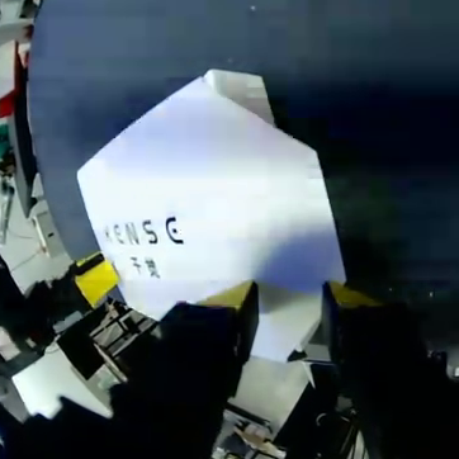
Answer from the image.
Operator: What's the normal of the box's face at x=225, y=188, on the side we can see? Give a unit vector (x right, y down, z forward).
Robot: [-0.58, 0.39, -0.72]
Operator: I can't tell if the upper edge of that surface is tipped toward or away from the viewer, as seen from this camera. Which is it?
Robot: toward
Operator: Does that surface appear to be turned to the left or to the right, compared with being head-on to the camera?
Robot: left
